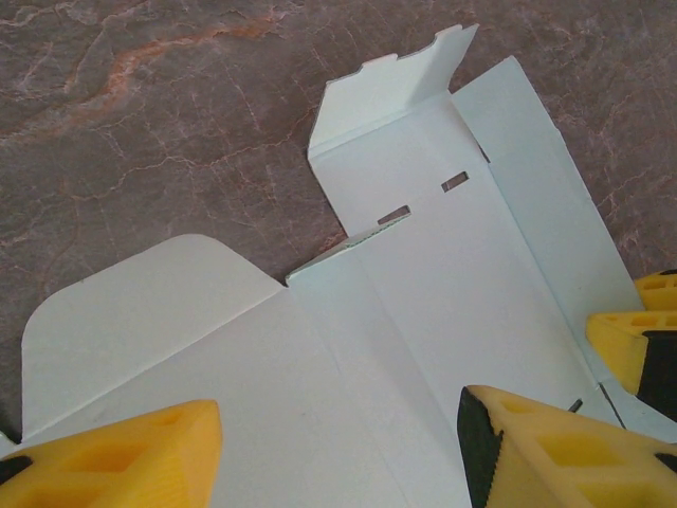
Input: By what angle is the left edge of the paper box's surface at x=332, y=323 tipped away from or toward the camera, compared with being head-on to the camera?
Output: toward the camera by 24°
